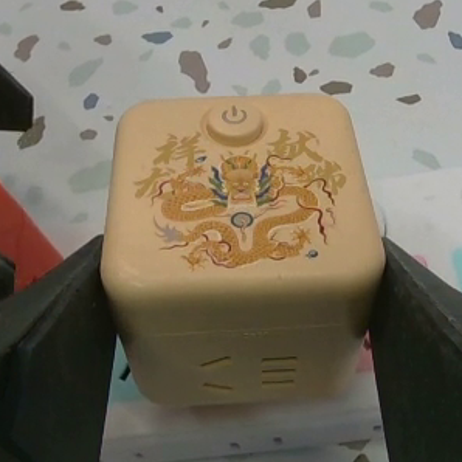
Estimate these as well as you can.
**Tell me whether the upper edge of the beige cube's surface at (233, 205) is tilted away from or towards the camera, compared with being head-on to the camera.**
away

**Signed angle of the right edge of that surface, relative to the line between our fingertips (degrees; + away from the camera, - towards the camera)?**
-1

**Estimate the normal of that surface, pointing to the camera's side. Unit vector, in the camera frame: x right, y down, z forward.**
x=-0.04, y=-0.60, z=-0.80

